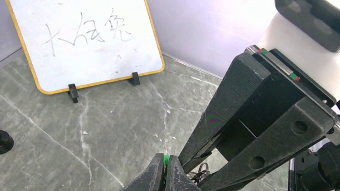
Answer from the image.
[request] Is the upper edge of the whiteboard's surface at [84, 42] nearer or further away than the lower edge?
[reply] Further away.
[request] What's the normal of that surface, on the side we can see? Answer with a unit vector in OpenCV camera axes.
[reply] (0.43, -0.18, -0.88)
